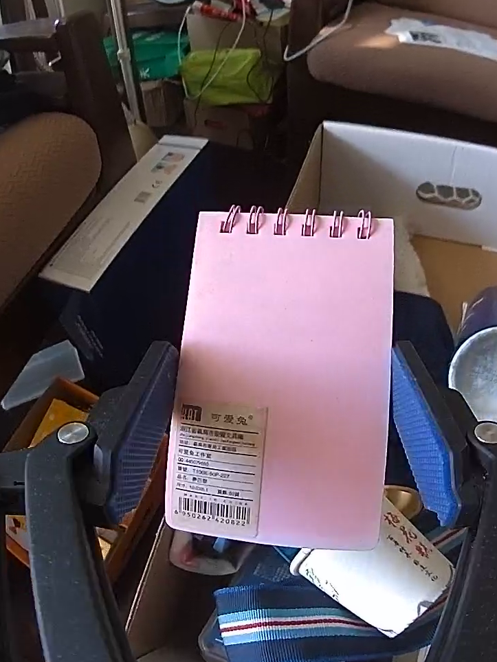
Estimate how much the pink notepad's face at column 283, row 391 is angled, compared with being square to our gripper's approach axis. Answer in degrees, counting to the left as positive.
3
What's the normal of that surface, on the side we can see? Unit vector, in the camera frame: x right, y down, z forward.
x=-0.10, y=-0.21, z=-0.97
